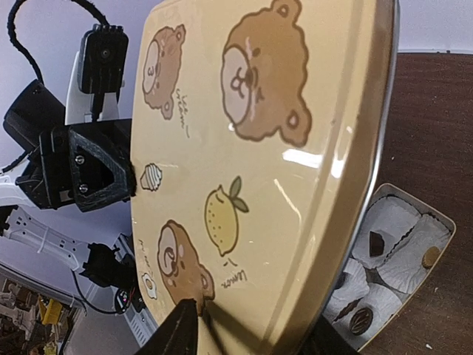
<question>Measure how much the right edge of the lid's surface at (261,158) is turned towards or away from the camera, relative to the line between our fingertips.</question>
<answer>44 degrees towards</answer>
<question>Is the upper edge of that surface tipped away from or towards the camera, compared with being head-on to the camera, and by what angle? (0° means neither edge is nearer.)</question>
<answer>0 degrees</answer>
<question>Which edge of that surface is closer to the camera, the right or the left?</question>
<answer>Right</answer>
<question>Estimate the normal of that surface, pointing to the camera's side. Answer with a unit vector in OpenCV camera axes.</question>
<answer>x=-0.71, y=0.06, z=-0.70</answer>
